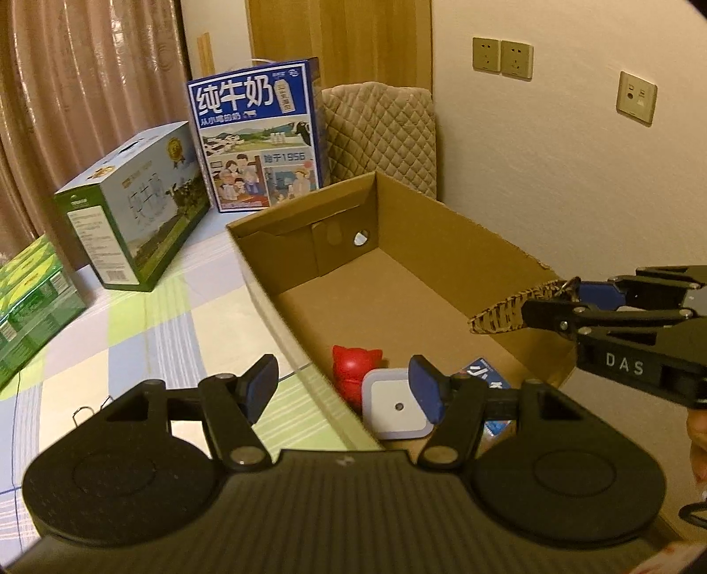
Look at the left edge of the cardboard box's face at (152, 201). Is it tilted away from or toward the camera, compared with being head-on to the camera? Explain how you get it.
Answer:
Normal (right, down, forward): [1.00, 0.02, -0.09]
Result: Toward.
